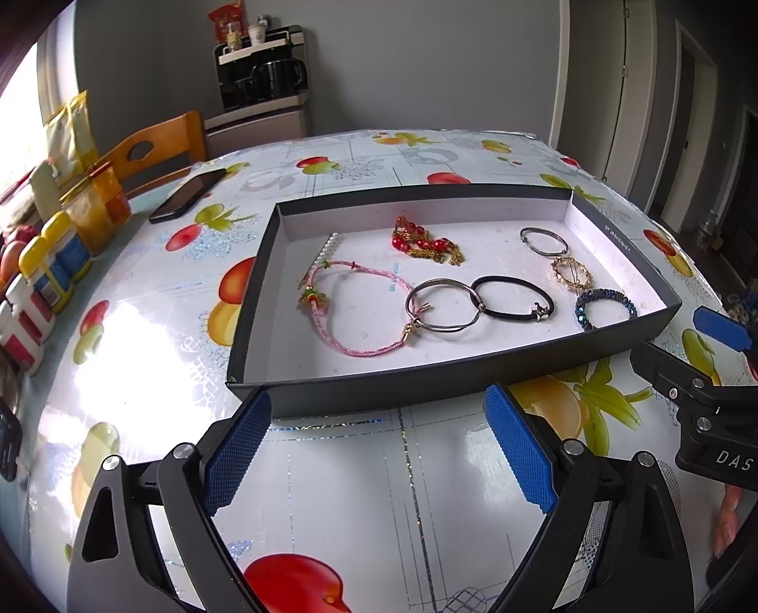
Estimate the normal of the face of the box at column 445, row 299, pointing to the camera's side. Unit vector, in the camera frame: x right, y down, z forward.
x=-0.06, y=-0.67, z=-0.74
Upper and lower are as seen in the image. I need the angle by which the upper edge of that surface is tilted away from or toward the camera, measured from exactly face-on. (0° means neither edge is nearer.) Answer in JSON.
{"direction": "away", "degrees": 44}
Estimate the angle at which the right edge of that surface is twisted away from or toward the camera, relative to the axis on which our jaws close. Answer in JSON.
{"direction": "toward", "degrees": 4}
